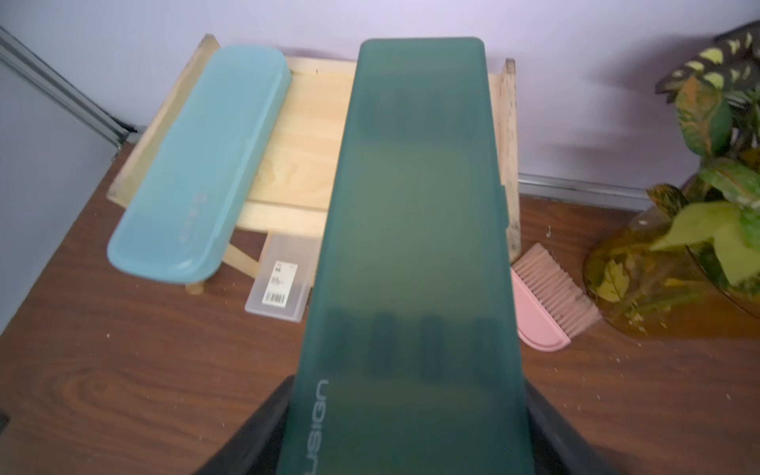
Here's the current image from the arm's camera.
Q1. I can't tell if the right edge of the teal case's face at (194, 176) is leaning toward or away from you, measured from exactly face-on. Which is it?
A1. Toward.

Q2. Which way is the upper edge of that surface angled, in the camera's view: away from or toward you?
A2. Away.

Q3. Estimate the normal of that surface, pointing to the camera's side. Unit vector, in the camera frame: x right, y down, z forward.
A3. (-0.08, -0.40, -0.91)

